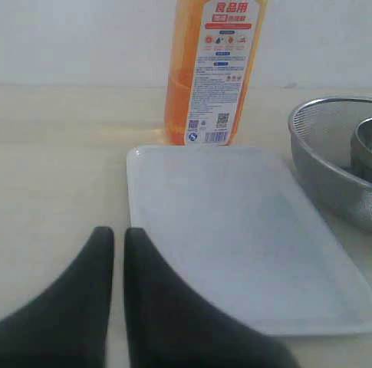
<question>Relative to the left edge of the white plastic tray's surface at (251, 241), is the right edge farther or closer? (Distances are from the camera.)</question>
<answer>farther</answer>
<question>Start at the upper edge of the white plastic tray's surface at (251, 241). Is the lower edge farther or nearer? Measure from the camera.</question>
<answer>nearer</answer>
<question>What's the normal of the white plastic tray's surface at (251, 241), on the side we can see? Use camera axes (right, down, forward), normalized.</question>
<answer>[0.11, -0.79, -0.61]</answer>
